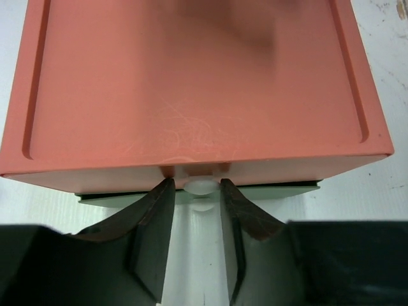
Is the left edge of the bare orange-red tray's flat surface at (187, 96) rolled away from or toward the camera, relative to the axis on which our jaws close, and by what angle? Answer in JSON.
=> {"direction": "toward", "degrees": 3}
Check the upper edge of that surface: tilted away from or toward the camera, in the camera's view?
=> Away.
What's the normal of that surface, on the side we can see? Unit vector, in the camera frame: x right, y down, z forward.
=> x=0.04, y=-0.29, z=-0.96
